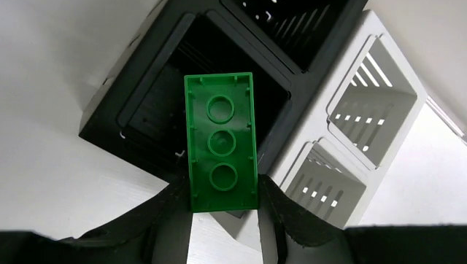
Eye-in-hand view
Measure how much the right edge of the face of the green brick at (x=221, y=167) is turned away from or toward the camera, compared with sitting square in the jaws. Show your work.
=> Normal (right, down, forward): (-0.03, -0.13, -0.99)
Line between the fingertips: (1.00, -0.01, -0.01)
Result: toward the camera by 1 degree
